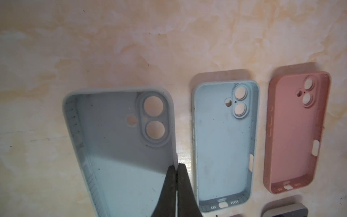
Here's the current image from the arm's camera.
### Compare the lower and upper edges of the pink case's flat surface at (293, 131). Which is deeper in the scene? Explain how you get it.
Normal (right, down, forward): (0.16, 0.22, -0.96)
Result: Lower.

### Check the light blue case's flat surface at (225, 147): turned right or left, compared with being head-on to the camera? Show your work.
Normal (right, down, forward): (0.15, 0.23, -0.96)
Result: Right.

